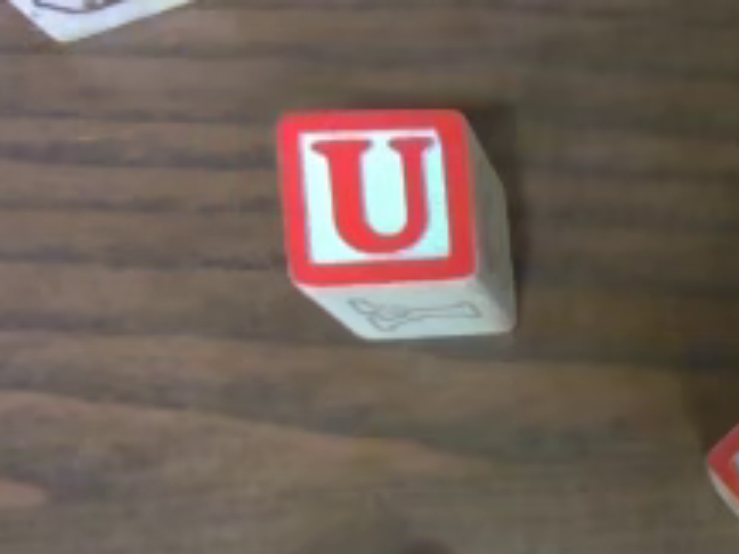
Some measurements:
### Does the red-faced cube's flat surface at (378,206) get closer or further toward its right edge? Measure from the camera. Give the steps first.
Normal (right, down, forward): x=-0.30, y=-0.31, z=-0.90
Result: closer

